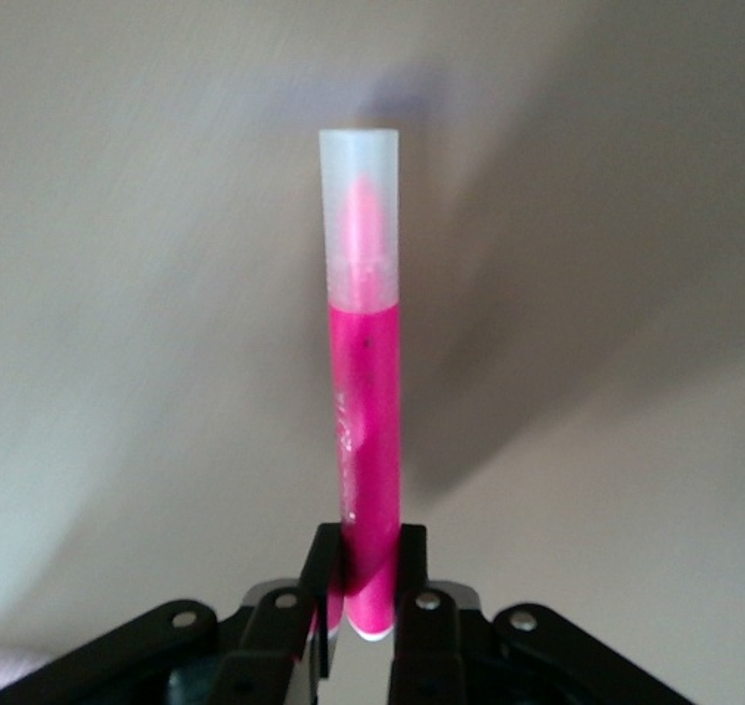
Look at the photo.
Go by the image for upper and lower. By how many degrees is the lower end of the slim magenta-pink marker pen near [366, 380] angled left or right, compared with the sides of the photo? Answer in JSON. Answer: {"direction": "right", "degrees": 2}
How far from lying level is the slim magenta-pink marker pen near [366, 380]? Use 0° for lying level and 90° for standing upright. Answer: 12 deg.
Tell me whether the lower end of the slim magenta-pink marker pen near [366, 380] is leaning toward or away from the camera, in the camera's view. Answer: Away.
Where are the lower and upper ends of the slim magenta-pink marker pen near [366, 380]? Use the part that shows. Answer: [374, 639] and [360, 129]
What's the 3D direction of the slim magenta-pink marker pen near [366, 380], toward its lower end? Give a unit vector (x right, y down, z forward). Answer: (0.02, 0.94, 0.33)
